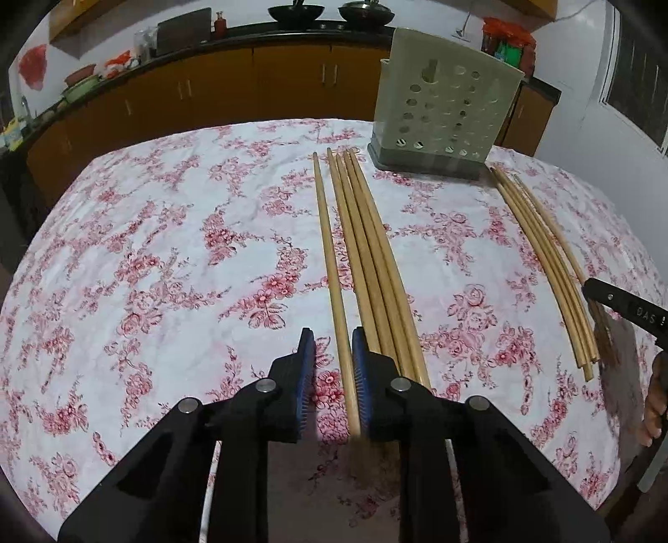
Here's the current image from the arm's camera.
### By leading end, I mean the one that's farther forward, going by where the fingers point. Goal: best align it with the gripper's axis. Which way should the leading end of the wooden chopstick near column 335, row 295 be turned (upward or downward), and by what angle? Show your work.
Ends: upper column 314, row 152; lower column 357, row 437
Axis, lower to upper (right, down, forward): (-0.12, -0.80, 0.59)
Fingers: (-0.01, -0.27, 0.96)
Result: turn it 38 degrees downward

